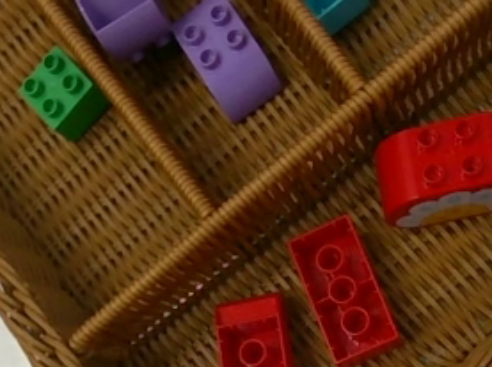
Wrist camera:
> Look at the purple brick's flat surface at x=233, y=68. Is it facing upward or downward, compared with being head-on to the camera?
Upward
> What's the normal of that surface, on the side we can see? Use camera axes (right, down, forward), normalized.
x=-0.11, y=-0.12, z=-0.99
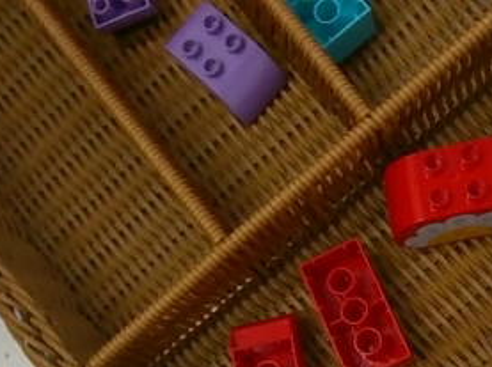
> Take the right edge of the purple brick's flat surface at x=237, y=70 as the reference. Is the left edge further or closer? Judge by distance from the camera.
Further
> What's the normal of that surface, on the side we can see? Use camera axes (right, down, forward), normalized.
x=-0.21, y=-0.28, z=-0.94
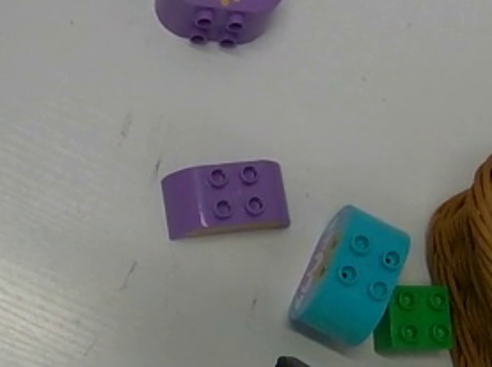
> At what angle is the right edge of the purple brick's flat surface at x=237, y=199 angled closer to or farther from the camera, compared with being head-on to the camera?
Farther from the camera by 18 degrees
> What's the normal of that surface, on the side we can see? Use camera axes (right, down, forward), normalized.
x=0.31, y=-0.27, z=-0.91
